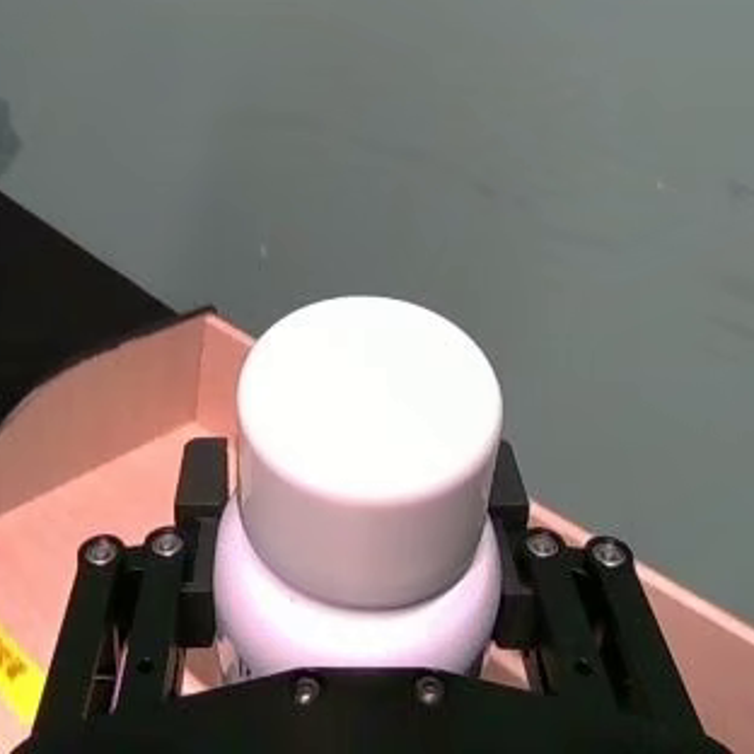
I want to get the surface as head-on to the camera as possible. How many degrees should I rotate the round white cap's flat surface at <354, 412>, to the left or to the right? Turn it left by 2 degrees.
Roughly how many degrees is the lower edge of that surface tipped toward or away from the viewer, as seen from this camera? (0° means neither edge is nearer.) Toward by 42 degrees.
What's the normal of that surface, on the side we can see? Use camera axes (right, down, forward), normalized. x=0.05, y=-0.70, z=-0.72
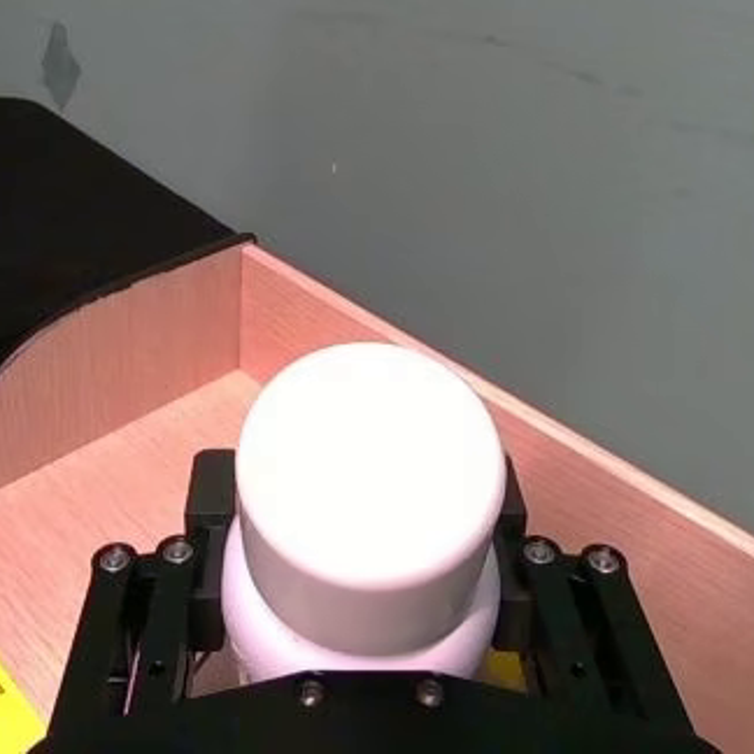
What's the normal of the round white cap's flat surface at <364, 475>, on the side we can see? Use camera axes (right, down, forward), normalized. x=0.02, y=-0.62, z=-0.79
